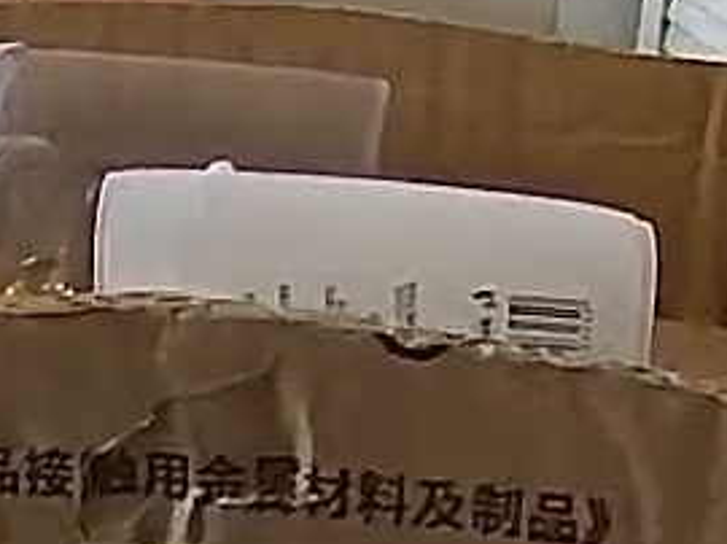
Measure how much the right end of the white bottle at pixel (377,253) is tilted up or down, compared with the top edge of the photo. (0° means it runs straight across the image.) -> down by 8°
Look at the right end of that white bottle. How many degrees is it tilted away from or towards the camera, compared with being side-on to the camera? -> towards by 10°
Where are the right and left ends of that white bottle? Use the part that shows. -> (657,301) and (95,222)
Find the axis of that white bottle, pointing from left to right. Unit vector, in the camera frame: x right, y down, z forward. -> x=0.98, y=0.13, z=-0.17
